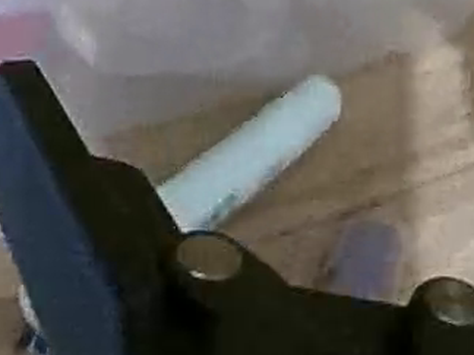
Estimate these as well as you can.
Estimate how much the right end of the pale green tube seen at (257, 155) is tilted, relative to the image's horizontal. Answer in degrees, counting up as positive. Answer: 40
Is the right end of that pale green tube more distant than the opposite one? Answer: Yes.
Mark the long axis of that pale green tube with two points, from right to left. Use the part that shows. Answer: (336, 85) and (174, 220)
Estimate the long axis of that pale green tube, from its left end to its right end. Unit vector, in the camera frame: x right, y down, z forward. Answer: (0.56, -0.44, 0.71)
